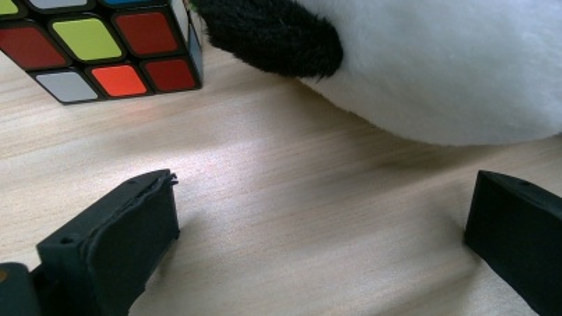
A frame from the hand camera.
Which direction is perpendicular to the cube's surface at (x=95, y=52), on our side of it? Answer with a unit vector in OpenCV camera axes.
x=0.12, y=0.88, z=-0.45
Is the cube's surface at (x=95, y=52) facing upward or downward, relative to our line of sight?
Down.
